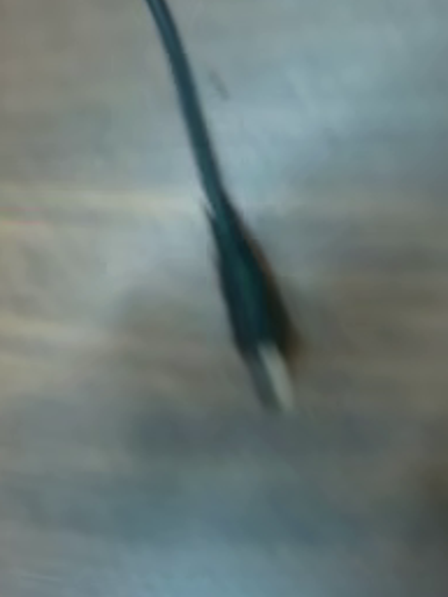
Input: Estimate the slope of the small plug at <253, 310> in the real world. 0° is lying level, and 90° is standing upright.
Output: 0 degrees.
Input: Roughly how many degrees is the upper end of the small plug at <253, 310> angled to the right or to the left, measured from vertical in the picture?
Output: Left by 16 degrees.
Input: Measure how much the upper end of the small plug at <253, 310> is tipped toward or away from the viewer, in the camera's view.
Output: Toward by 7 degrees.
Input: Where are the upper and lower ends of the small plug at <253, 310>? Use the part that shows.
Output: <224, 211> and <283, 411>
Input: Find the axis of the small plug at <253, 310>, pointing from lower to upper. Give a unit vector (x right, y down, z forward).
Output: x=-0.28, y=-0.96, z=-0.09
